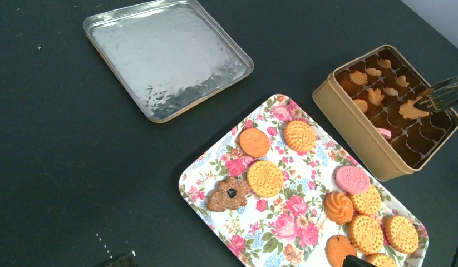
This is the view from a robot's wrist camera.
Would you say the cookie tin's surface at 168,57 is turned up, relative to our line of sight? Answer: Yep
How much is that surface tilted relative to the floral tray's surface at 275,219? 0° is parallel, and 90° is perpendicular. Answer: 0 degrees
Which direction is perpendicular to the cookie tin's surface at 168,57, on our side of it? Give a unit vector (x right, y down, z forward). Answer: x=0.22, y=-0.42, z=-0.88
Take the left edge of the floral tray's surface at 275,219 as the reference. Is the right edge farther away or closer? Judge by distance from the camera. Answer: Farther away
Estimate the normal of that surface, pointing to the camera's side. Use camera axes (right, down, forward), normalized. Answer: x=0.23, y=-0.42, z=-0.88
